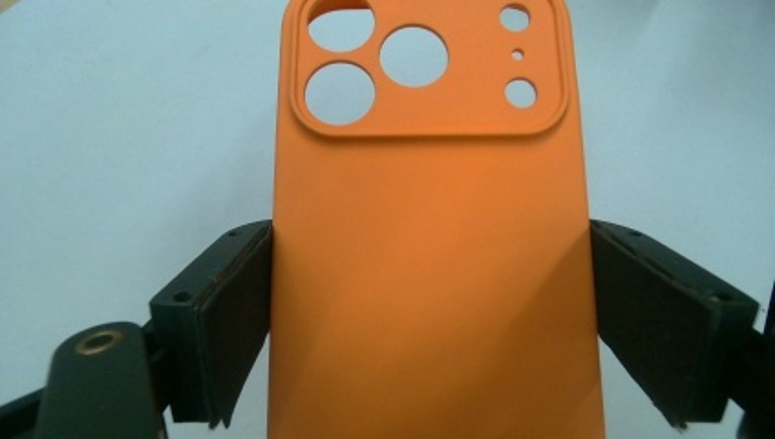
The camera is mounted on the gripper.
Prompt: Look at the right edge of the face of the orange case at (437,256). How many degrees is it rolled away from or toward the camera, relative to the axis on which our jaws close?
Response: 0 deg.

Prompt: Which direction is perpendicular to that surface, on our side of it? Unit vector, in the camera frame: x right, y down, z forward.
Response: (0.00, -0.13, -0.99)

